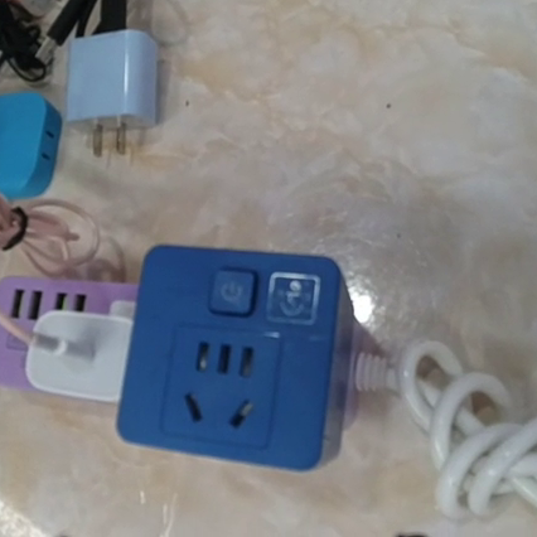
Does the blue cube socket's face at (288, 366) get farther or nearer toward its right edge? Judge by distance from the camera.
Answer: Nearer.
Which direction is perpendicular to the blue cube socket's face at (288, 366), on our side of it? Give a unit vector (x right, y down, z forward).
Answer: (-0.20, -0.24, -0.95)
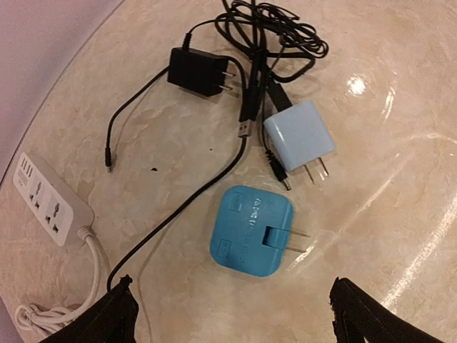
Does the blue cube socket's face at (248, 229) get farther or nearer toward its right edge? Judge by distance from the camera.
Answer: Nearer.
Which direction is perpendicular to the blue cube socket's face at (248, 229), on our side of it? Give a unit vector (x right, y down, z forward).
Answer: (-0.25, -0.17, -0.95)
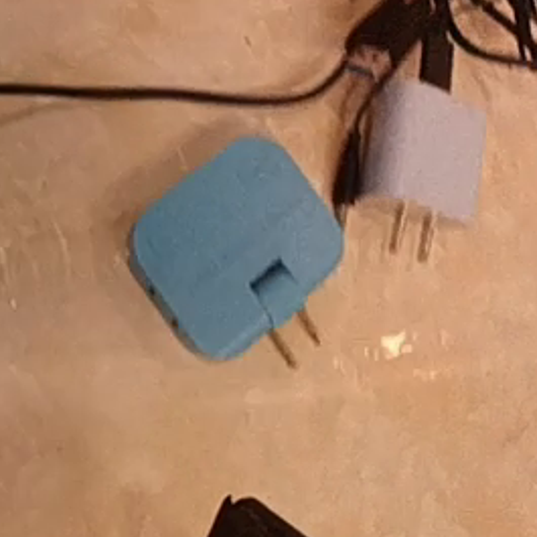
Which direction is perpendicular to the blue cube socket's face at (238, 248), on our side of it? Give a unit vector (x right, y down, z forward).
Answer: (0.39, -0.12, -0.91)
